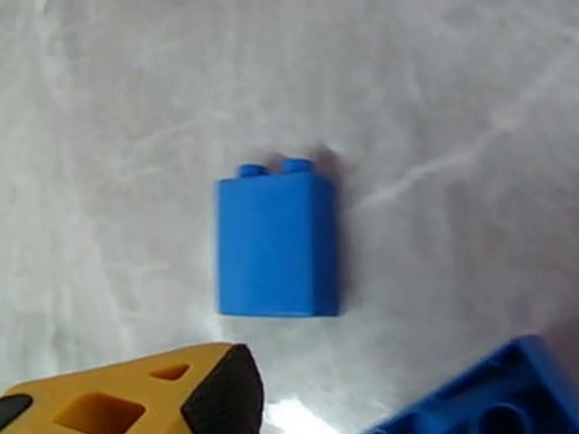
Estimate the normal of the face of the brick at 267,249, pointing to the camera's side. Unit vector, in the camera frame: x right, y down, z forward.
x=-0.53, y=-0.12, z=-0.84
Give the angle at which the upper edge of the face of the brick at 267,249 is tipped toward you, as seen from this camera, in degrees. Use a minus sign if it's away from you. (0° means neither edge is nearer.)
-5
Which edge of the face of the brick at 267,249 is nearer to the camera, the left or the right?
the right edge
